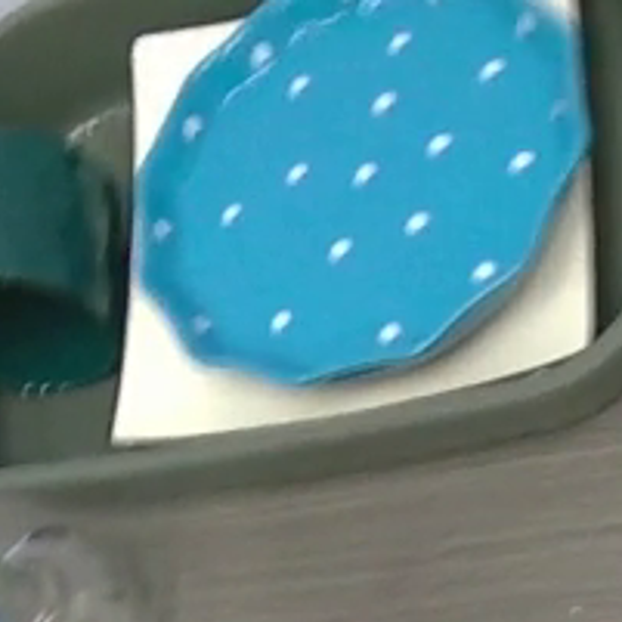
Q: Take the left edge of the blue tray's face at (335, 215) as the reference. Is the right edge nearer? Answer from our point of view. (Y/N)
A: Y
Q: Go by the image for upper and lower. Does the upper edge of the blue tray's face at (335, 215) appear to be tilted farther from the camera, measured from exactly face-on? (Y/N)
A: Y
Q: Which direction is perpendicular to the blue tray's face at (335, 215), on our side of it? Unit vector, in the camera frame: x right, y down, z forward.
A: x=-0.42, y=-0.50, z=-0.76
